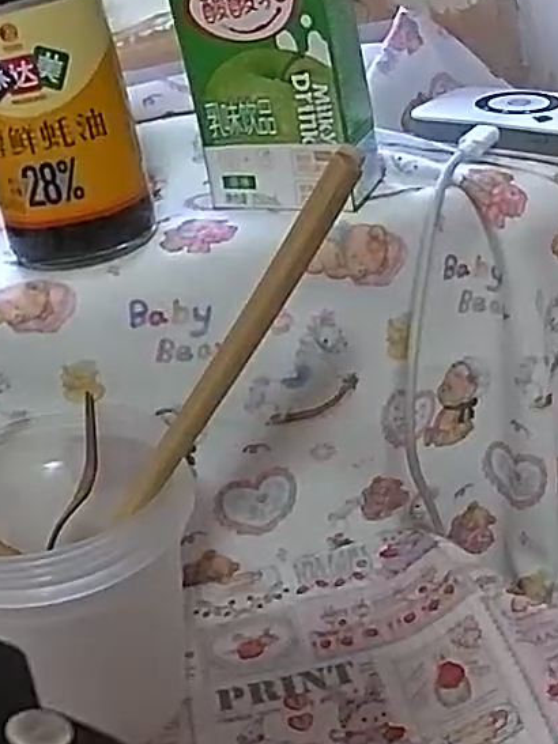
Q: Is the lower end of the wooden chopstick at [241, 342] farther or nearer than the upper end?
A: farther
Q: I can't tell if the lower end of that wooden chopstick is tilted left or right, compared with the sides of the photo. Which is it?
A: left
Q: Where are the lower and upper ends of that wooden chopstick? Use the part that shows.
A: [116, 529] and [353, 149]
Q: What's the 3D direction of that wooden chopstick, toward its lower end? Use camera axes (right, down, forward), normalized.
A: x=-0.51, y=0.73, z=0.45
